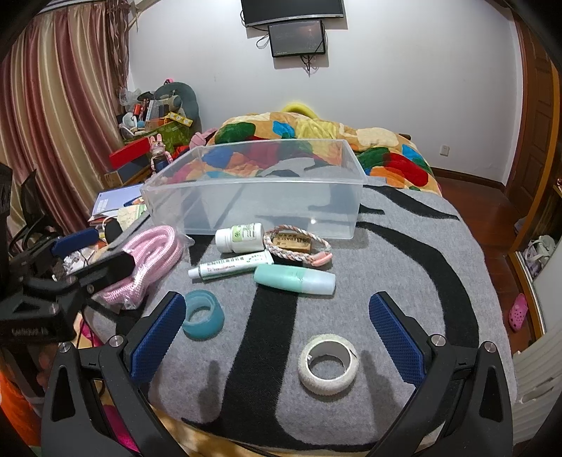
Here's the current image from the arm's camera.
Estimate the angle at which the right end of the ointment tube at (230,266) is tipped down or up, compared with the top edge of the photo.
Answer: 14° up
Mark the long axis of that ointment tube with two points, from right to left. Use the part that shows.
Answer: (272,256) and (188,276)
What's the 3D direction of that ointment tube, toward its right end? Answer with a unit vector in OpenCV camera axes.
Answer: x=0.95, y=-0.22, z=0.23
